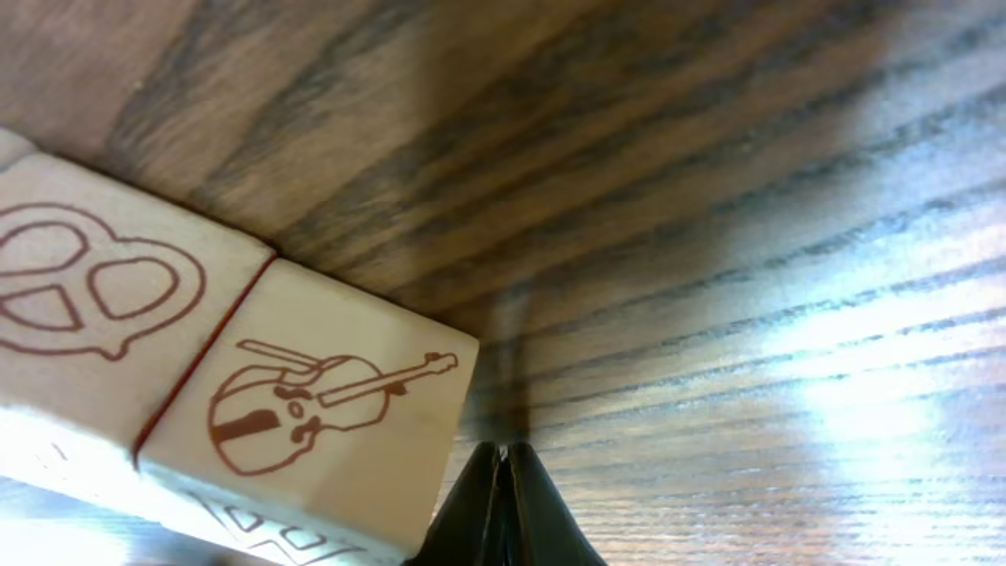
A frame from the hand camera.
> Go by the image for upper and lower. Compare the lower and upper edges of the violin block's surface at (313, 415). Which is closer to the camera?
The lower edge.
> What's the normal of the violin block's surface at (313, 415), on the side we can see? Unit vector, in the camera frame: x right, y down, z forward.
(0.32, -0.42, -0.85)
